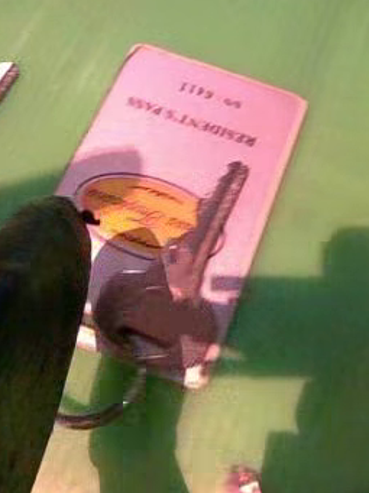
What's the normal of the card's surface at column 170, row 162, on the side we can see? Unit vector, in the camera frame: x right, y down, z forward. x=-0.06, y=-0.38, z=-0.92
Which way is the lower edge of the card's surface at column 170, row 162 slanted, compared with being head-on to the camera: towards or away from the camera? Towards
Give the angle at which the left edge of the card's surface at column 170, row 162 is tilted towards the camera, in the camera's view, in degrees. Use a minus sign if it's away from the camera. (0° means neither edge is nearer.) -5
